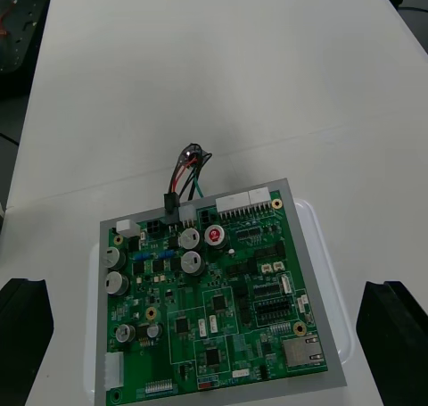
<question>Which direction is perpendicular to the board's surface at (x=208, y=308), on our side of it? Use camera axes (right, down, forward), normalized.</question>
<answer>(-0.24, -0.30, -0.92)</answer>
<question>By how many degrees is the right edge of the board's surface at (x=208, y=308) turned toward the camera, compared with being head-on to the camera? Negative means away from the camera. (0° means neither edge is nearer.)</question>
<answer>15</answer>
